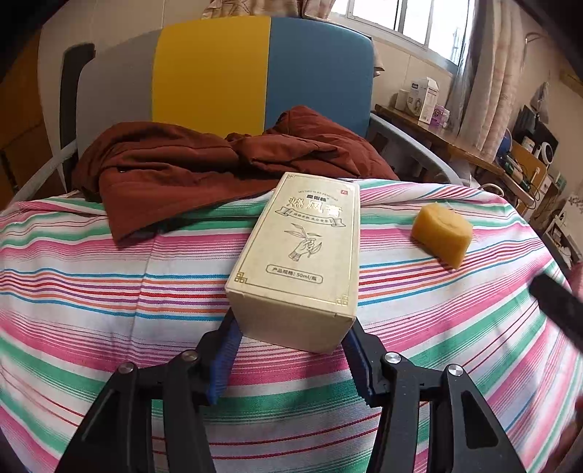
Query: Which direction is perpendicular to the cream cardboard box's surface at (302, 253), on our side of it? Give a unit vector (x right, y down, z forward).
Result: x=0.04, y=-0.70, z=-0.71
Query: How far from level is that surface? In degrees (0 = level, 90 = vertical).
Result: 5°
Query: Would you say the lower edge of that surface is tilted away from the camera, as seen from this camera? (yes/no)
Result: no
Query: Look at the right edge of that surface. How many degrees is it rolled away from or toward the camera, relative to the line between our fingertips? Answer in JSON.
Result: {"direction": "away", "degrees": 1}
